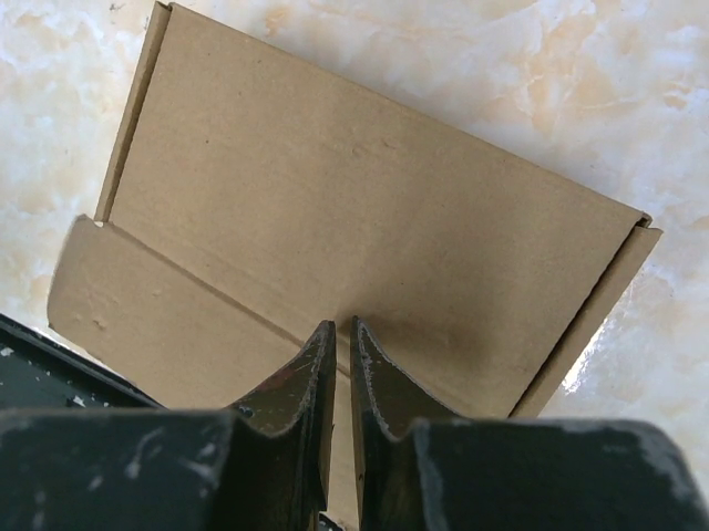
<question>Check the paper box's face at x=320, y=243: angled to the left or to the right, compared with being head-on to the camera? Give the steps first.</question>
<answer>Normal (right, down, forward): [-0.30, 0.11, -0.95]
Result: to the left</answer>
